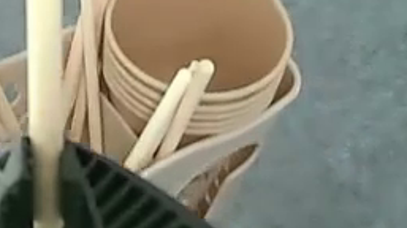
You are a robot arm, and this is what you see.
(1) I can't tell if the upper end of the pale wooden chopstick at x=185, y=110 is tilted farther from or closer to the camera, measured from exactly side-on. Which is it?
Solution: Closer
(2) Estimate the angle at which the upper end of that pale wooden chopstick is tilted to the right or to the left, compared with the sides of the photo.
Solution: Right by 25 degrees
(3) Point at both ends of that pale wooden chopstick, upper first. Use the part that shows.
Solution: x=209, y=60 and x=161, y=161
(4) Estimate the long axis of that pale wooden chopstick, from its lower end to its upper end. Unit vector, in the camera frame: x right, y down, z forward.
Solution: x=0.35, y=-0.70, z=-0.62
